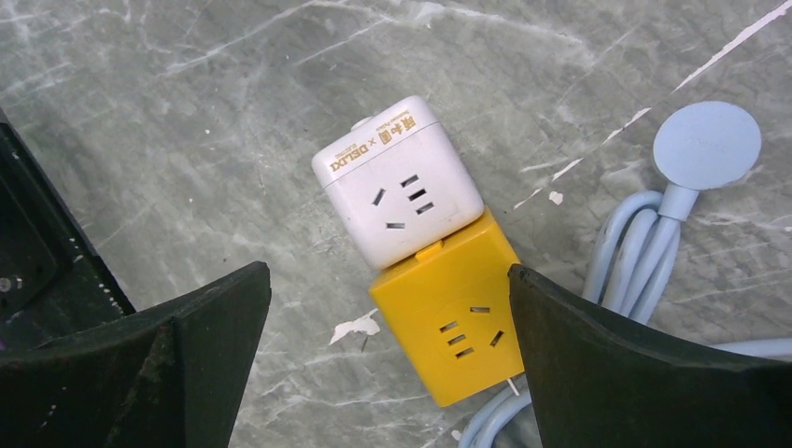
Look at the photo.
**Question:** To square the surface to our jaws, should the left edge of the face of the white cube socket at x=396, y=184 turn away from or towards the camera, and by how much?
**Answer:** turn it towards the camera by 7 deg

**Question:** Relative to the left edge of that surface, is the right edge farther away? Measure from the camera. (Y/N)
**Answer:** N

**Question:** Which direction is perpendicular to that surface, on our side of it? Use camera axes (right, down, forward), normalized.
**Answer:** (-0.15, 0.12, -0.98)

